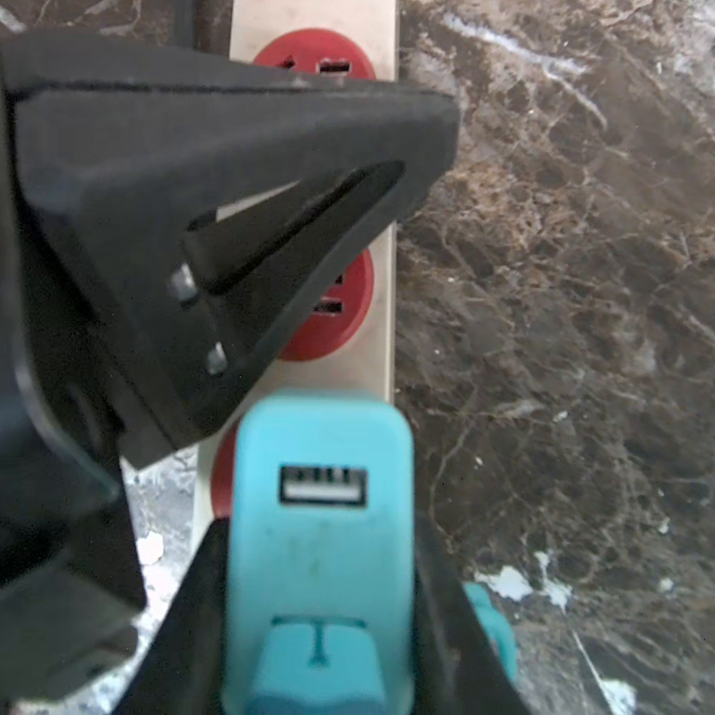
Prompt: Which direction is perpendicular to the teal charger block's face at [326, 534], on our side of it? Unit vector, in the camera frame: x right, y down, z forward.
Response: x=0.09, y=-0.08, z=-0.99

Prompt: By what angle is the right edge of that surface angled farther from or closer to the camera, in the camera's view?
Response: farther by 2 degrees

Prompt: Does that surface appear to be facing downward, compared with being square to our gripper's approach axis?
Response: nope

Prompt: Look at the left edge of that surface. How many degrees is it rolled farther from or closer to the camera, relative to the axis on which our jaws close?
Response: closer by 1 degree

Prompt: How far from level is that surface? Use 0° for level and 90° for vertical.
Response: 6 degrees

